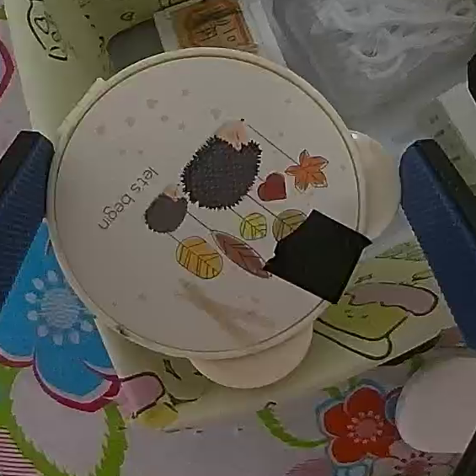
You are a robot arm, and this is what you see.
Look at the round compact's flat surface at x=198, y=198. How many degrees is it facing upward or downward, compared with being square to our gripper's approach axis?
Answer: 40 deg up.
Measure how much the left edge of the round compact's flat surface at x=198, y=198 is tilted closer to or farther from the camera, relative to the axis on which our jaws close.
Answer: 1 deg closer.
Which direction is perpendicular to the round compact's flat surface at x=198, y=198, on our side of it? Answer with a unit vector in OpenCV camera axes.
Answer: x=0.06, y=0.03, z=-1.00
